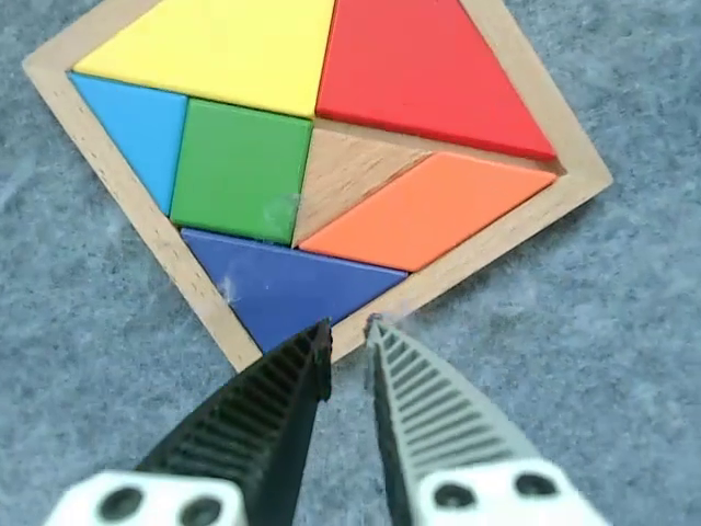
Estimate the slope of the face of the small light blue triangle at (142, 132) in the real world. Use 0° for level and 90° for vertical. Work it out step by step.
Normal (right, down, forward): [0.00, 0.10, -1.00]
Up: [0.00, 0.09, -1.00]
Result: 1 degree
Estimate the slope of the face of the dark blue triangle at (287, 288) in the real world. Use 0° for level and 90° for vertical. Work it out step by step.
Normal (right, down, forward): [0.00, 0.16, -0.99]
Up: [0.00, 0.09, -1.00]
Result: 4 degrees
